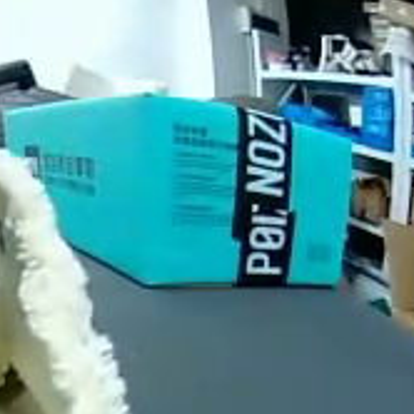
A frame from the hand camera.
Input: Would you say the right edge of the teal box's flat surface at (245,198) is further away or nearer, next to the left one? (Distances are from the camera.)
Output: further away
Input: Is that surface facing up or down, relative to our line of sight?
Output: down
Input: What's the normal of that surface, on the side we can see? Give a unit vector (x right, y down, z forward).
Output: (0.59, 0.16, -0.79)
